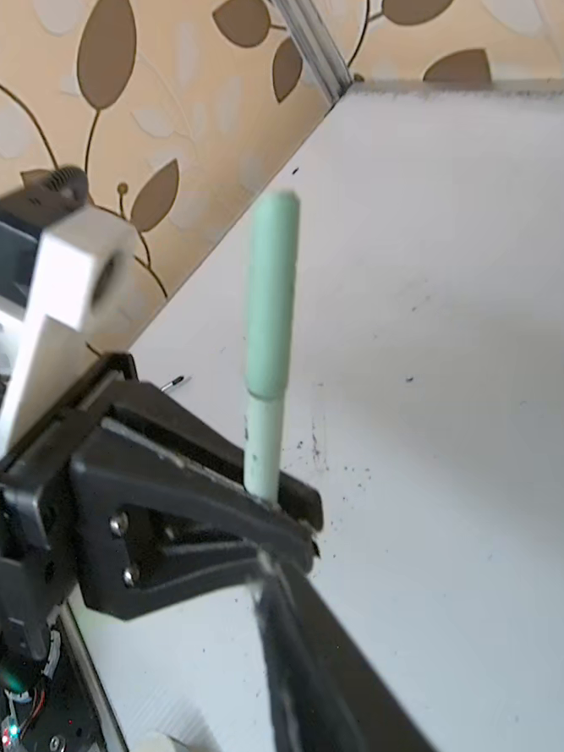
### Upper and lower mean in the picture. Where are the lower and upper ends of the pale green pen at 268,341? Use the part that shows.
260,499 and 276,191

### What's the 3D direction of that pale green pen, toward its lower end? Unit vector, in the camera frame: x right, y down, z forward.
(-0.07, 0.82, 0.57)

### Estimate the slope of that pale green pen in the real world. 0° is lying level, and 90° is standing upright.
54°

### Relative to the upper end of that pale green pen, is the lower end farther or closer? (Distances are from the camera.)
farther

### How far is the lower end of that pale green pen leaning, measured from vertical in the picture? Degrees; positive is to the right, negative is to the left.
-3

